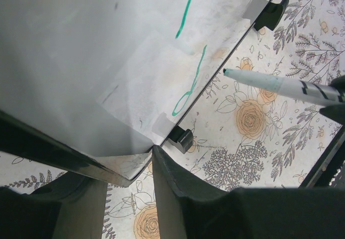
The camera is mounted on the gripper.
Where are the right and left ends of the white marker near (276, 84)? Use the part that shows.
(344, 101) and (222, 71)

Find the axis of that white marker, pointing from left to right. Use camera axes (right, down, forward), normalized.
(0.87, 0.35, -0.34)

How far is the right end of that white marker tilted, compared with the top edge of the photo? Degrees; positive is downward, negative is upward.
14

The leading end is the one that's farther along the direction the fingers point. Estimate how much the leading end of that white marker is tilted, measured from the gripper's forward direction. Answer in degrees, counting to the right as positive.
-54

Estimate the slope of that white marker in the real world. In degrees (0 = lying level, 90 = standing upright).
44 deg

